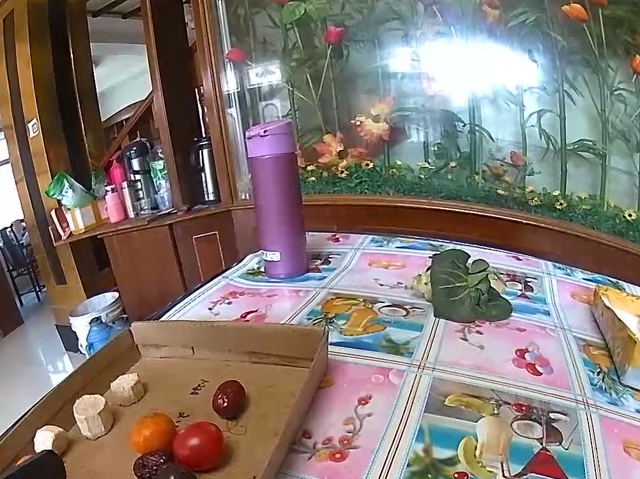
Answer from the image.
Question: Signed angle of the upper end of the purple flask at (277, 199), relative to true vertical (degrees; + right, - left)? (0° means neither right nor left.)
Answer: 0

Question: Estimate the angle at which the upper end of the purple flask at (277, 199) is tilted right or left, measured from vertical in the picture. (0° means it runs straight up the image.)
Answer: Left by 7°

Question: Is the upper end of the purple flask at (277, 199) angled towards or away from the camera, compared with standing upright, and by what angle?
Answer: Away by 1°

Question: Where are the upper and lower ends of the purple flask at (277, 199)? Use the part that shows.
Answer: (266, 121) and (287, 279)

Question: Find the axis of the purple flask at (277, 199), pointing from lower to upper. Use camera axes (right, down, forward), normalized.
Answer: x=-0.07, y=-0.97, z=-0.23

